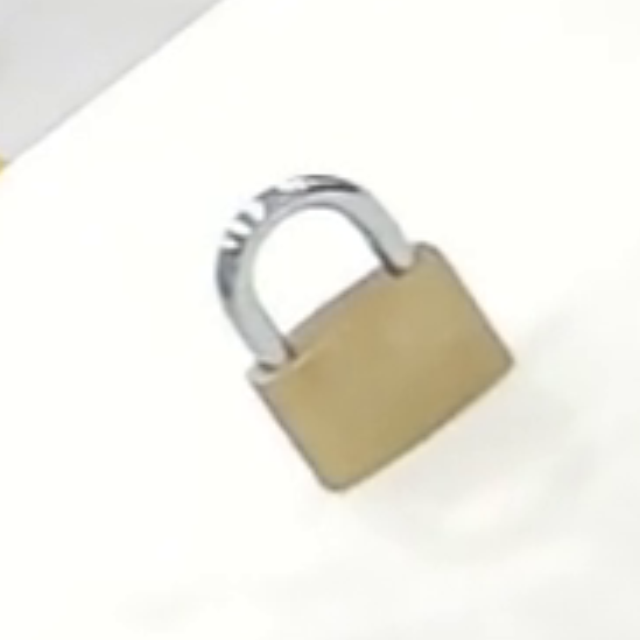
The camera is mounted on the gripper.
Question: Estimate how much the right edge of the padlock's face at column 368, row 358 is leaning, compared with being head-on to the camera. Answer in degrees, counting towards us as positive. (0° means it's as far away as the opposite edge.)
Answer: -22

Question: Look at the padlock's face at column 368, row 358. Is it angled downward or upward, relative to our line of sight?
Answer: down

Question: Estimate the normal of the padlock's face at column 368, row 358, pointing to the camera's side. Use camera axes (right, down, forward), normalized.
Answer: x=0.35, y=0.19, z=-0.92

